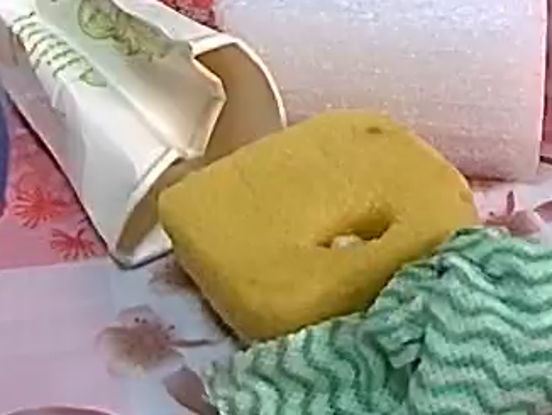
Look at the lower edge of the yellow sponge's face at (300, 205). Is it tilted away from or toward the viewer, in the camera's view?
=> Toward the viewer
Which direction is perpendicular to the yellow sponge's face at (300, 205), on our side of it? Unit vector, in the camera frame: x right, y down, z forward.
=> (-0.04, -0.71, -0.70)
